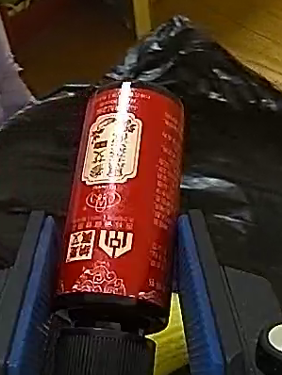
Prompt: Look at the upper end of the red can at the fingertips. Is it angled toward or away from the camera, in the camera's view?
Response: Away.

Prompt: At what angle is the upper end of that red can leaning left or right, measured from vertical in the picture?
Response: Right by 7°.

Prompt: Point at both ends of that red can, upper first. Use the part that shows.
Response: <139, 84> and <110, 327>

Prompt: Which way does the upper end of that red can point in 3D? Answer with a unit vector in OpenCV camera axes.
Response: [0.09, -0.88, 0.48]

